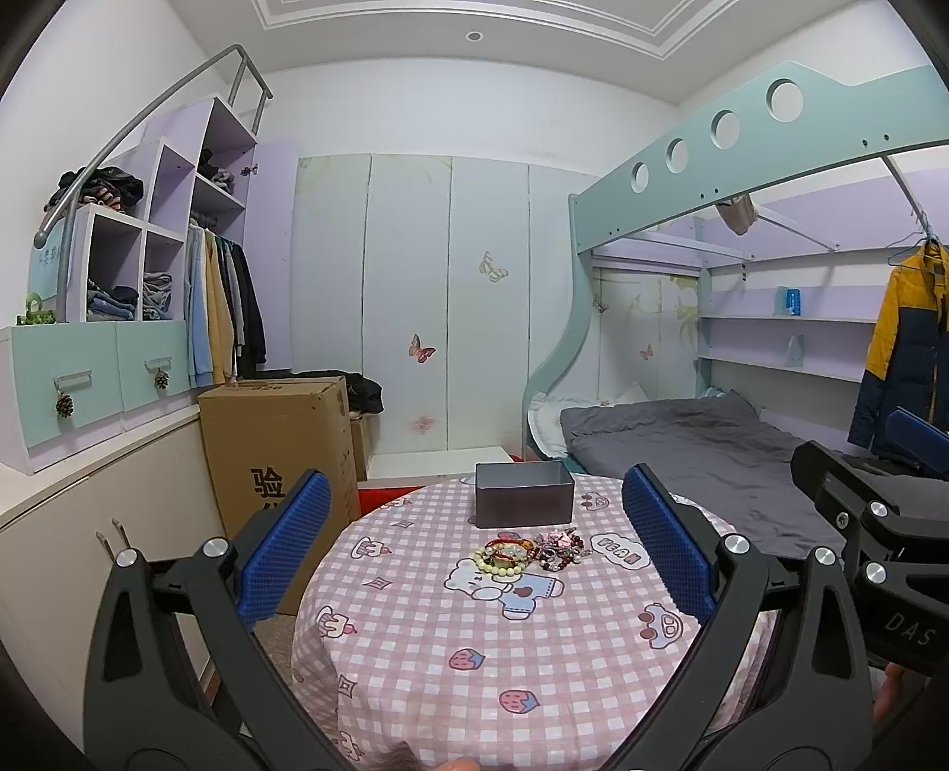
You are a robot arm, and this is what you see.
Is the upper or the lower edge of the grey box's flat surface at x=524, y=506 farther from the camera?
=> Lower.
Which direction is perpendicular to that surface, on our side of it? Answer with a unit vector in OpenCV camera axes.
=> x=0.00, y=0.16, z=-0.99
